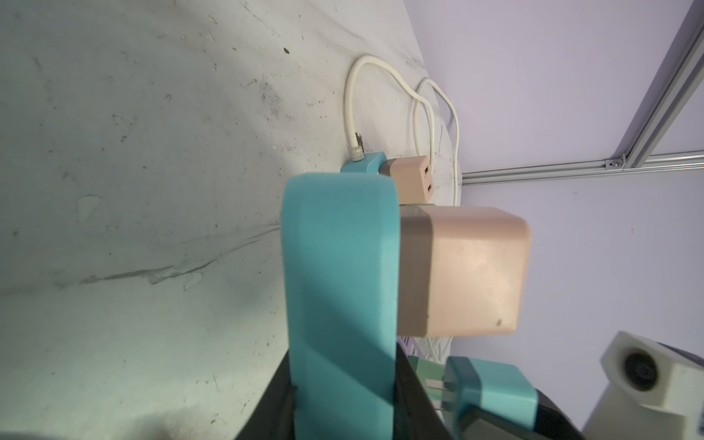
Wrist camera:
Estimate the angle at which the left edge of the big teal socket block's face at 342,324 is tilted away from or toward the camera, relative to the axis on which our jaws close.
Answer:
1 degree toward
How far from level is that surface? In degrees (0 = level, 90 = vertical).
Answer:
54 degrees
